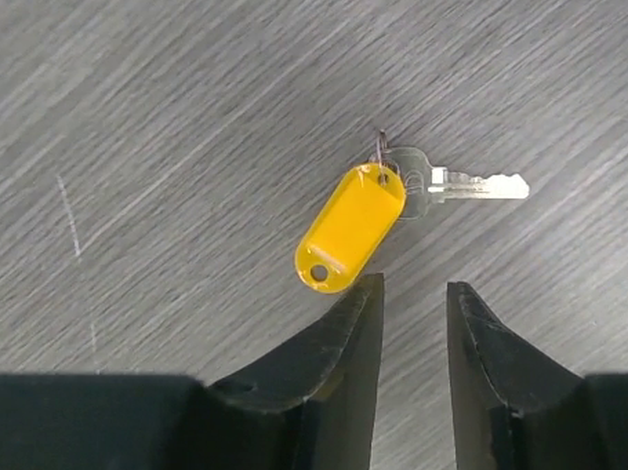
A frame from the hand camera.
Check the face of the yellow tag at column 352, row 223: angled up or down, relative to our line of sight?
down
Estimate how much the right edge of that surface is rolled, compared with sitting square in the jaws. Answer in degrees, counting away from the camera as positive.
-2
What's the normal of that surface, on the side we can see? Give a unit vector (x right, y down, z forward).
x=-0.23, y=0.17, z=-0.96
